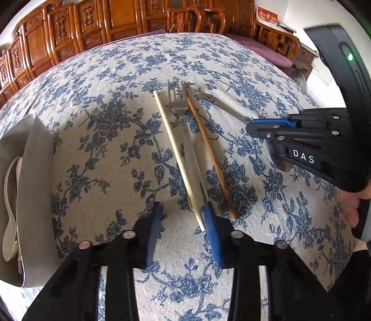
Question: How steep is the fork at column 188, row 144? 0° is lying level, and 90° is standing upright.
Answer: 1°.

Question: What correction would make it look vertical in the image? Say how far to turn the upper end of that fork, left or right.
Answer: Turn it right by 13°.

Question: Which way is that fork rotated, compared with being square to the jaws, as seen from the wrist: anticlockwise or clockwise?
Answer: Anticlockwise.

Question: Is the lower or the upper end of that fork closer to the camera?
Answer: Lower.

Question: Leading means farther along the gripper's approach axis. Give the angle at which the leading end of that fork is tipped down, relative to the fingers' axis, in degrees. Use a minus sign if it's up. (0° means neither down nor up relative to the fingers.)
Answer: -47

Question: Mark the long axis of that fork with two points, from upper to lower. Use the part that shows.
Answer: column 172, row 78 and column 202, row 212

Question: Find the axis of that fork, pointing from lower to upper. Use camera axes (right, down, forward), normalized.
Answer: (-0.17, -0.85, 0.49)

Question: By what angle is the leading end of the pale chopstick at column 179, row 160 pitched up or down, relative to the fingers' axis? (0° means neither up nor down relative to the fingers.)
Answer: Up by 48°.

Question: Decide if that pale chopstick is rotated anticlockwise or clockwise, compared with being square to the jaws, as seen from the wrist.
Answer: Anticlockwise.

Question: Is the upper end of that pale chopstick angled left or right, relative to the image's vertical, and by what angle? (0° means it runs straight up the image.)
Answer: Left by 19°.

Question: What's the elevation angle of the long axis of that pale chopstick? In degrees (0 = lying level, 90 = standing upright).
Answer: 0°.

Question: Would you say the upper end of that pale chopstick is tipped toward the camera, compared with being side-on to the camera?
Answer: No.

